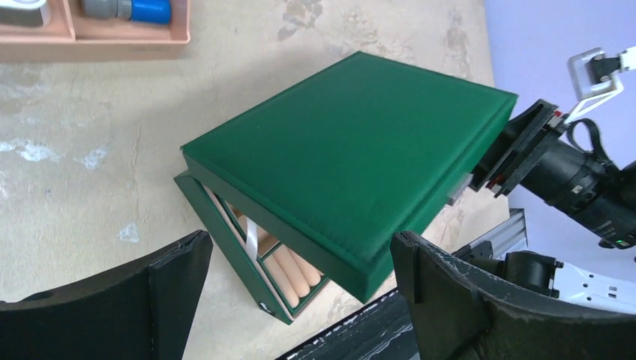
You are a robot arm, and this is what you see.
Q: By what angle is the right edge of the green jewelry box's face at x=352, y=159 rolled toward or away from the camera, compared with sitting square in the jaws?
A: 3 deg toward the camera
